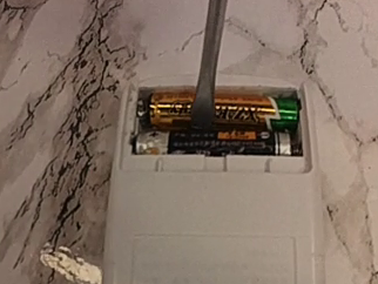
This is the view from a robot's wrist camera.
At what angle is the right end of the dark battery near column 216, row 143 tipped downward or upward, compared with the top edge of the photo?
1° down.

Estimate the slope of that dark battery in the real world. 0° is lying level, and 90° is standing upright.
1°.

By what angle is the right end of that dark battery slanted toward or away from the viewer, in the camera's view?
2° toward.

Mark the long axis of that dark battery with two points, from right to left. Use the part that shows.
column 300, row 146 and column 133, row 142

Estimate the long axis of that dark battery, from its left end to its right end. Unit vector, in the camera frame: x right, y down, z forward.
[1.00, 0.01, -0.10]

